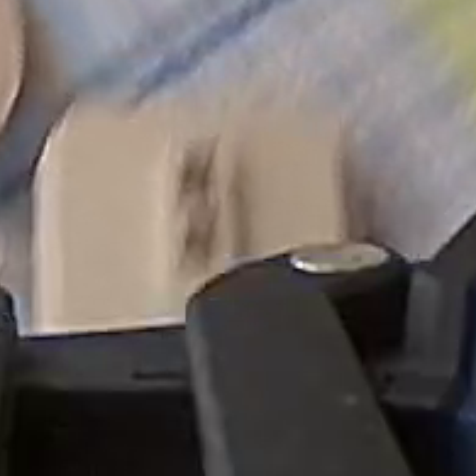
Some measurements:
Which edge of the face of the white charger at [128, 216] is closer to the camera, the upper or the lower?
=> lower
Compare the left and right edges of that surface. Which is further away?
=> left
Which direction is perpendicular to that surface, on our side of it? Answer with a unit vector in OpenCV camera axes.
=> [-0.27, -0.34, -0.90]
